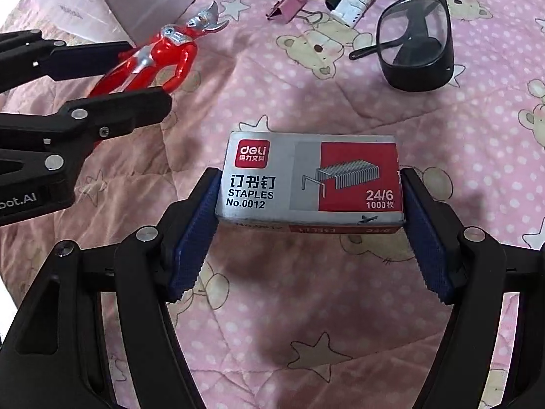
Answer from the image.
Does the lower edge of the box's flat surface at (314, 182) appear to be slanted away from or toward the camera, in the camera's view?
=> toward
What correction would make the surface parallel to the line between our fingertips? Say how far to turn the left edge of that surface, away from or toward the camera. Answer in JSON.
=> {"turn": "toward", "degrees": 3}
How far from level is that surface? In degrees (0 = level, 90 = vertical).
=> 6 degrees
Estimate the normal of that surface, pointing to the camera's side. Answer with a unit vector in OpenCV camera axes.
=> [-0.15, -0.32, -0.94]
